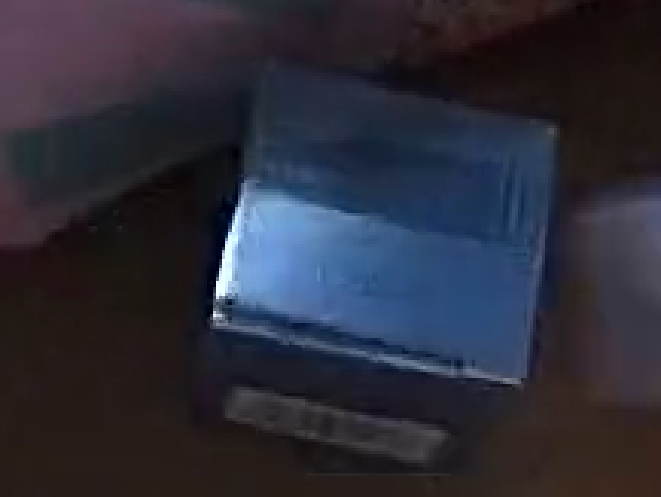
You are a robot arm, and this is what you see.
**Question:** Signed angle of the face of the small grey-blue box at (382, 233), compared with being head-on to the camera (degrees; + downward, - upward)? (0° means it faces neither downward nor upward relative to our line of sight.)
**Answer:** -25

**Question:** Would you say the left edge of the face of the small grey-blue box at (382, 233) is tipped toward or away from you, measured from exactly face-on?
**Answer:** toward me

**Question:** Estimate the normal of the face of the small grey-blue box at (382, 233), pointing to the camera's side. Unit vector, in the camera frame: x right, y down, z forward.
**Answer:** x=0.15, y=-0.41, z=-0.90

